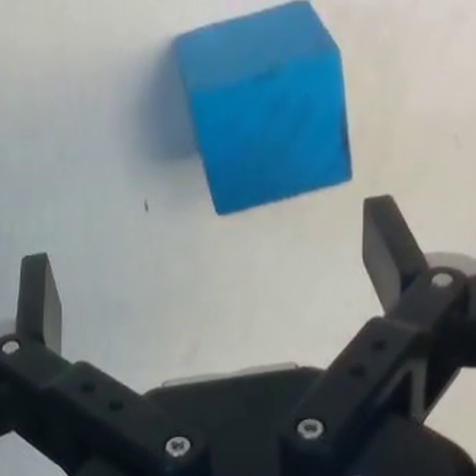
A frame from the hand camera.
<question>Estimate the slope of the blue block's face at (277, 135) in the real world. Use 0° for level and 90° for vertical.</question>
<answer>4 degrees.</answer>
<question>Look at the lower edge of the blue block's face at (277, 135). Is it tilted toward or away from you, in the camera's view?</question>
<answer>Away.</answer>
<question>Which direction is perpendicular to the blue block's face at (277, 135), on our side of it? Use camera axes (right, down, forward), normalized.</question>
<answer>x=0.12, y=0.51, z=-0.85</answer>
